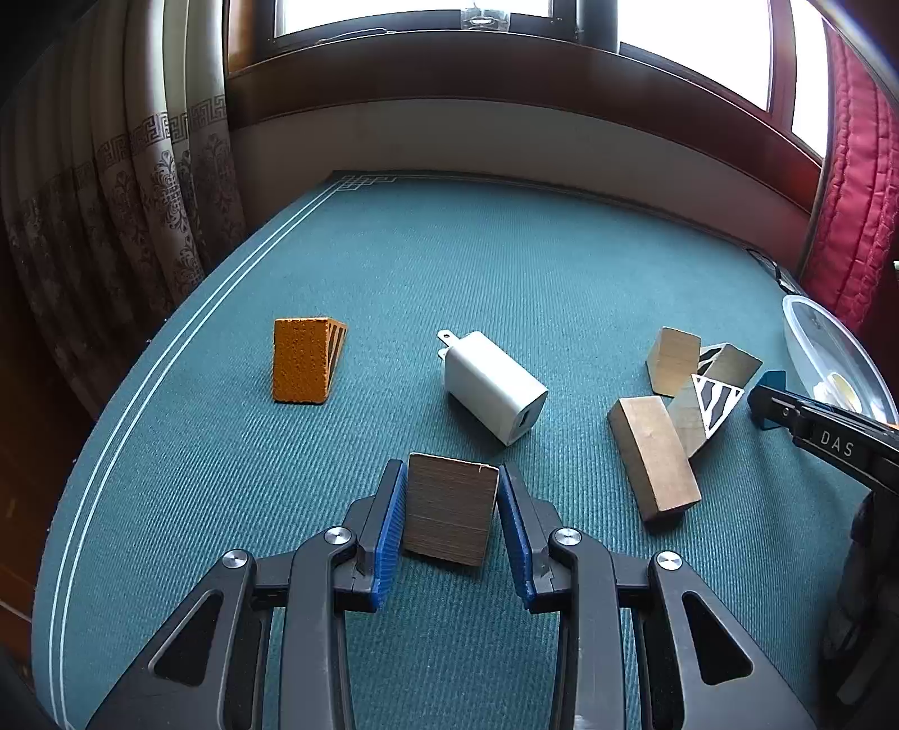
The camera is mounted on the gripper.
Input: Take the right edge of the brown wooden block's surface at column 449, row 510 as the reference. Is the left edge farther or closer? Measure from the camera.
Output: Farther.
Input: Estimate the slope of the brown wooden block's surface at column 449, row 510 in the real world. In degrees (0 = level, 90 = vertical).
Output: 48°.
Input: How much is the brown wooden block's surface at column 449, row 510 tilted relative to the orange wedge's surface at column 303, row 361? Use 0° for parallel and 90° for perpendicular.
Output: 17°.
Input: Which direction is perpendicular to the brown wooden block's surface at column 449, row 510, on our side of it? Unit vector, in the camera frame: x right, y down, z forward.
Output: (-0.24, 0.02, -0.97)
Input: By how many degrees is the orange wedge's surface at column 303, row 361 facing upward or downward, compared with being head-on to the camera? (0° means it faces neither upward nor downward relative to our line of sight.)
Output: 0°.
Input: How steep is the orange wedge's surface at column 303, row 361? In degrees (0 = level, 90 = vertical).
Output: 45°.
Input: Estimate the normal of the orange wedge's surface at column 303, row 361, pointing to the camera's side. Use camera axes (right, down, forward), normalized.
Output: (0.05, 0.01, -1.00)
